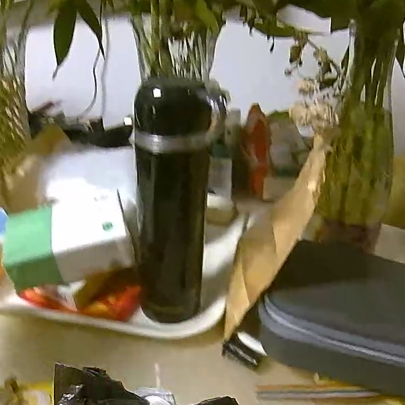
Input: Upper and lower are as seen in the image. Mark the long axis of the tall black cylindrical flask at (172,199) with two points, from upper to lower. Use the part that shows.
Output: (173,77) and (171,322)
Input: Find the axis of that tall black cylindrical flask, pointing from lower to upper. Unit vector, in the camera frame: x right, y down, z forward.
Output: x=0.05, y=-0.88, z=-0.48
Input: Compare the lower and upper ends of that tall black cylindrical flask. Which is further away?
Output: the lower end
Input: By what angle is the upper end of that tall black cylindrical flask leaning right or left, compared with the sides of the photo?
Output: 0°
